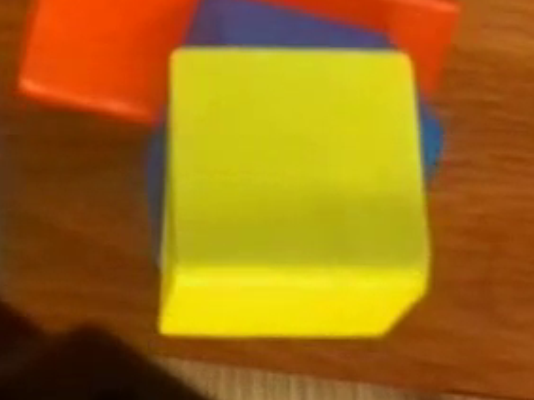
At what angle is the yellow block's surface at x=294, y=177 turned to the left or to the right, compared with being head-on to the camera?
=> 8 degrees to the right.
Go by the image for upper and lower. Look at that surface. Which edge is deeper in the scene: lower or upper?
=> The upper edge.
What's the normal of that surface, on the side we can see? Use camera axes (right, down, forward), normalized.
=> (0.12, -0.33, -0.94)
